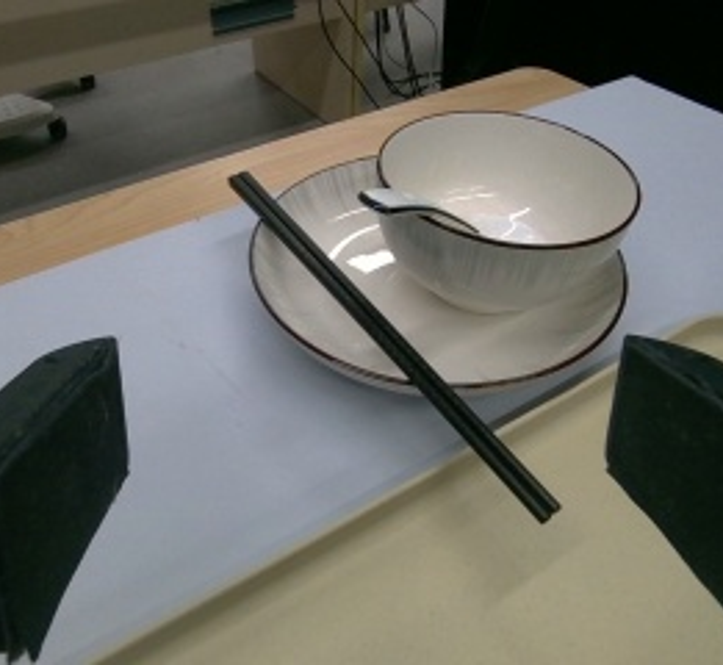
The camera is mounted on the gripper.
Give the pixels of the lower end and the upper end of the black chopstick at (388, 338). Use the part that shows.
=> (552, 514) and (235, 174)
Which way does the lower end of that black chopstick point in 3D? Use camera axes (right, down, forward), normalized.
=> (0.55, 0.62, -0.56)
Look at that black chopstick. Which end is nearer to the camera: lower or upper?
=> lower
